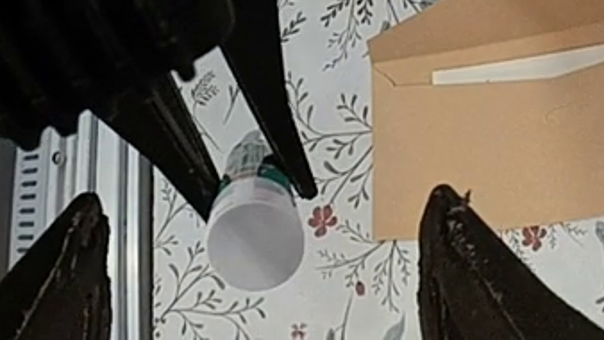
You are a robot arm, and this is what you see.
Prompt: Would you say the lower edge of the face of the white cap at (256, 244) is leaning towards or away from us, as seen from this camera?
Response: away

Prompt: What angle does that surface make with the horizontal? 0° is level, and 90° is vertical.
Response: 32 degrees

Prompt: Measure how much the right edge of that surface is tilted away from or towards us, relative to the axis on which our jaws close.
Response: 5 degrees towards

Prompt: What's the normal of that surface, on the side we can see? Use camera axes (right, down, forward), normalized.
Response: x=-0.01, y=0.24, z=-0.97

